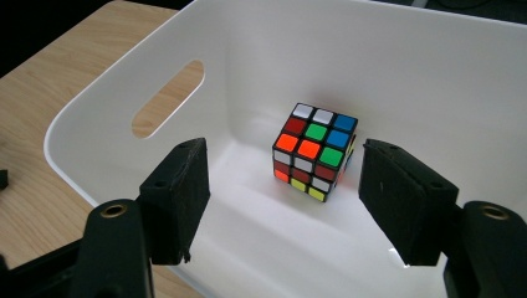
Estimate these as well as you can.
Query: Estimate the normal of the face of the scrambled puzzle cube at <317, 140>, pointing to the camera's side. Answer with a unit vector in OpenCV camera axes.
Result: [-0.11, -0.56, -0.82]
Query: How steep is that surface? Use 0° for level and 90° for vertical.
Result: 3 deg
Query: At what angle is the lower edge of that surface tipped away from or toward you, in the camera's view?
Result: toward by 36 deg
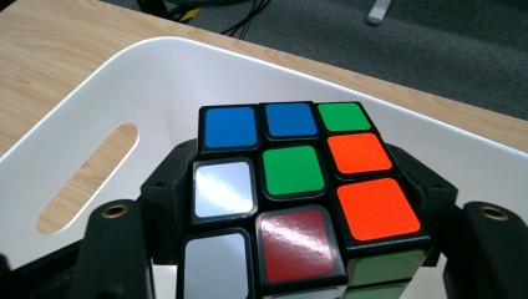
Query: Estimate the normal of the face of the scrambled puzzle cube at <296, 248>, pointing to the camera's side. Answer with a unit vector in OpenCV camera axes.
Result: [-0.03, -0.63, -0.77]
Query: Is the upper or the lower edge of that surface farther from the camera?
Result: upper
